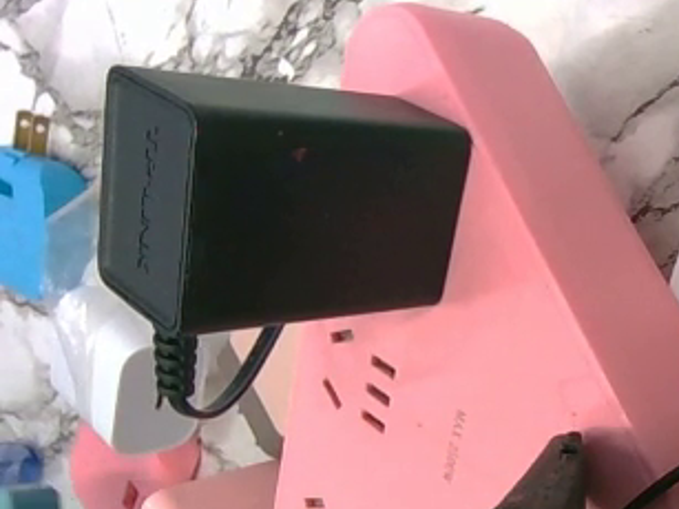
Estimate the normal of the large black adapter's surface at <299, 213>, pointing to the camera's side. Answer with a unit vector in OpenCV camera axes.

[0.52, 0.32, -0.79]

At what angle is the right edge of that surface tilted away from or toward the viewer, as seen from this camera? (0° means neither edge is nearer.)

31 degrees away.

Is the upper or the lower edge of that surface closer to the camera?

Upper.

